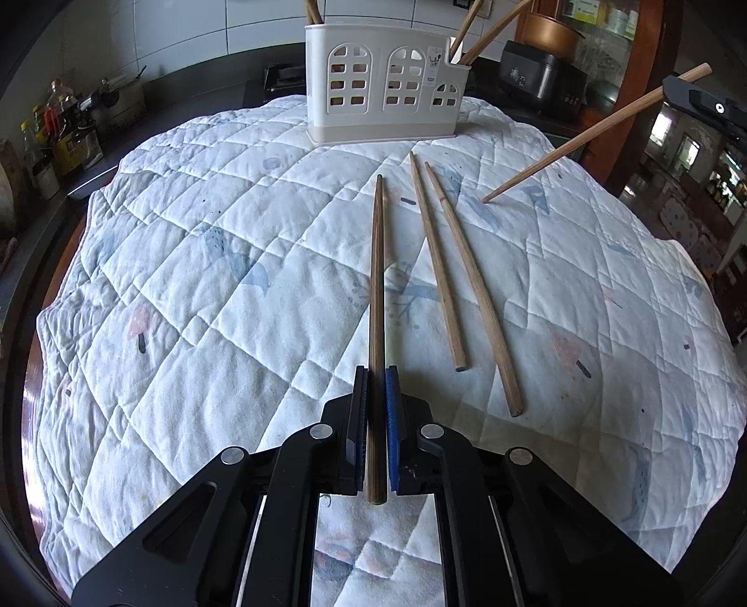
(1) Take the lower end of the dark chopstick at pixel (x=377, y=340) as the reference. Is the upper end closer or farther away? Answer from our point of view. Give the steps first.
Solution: Ends: upper (x=378, y=174); lower (x=375, y=504)
Axis, lower to upper (right, down, forward): (0.02, -0.76, 0.65)
Result: farther away
